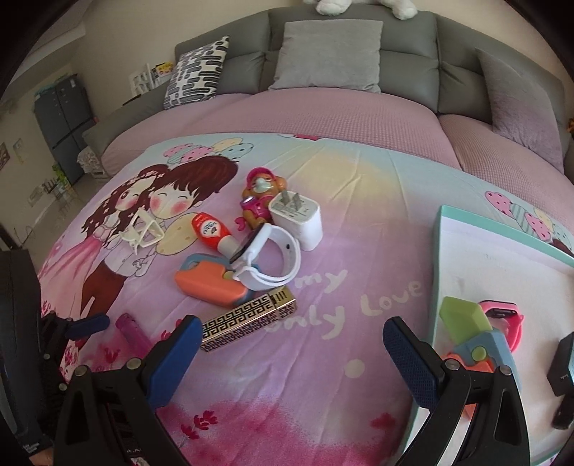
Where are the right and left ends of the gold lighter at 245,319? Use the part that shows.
293,295 and 197,342

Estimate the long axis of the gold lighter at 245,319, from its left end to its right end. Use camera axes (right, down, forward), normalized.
[0.88, -0.40, 0.26]

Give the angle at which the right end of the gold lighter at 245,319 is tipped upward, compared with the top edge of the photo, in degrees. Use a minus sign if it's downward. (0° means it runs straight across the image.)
26

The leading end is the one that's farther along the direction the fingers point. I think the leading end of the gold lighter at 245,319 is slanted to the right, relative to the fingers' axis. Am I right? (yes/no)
yes

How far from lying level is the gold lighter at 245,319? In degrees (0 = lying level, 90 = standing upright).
2°

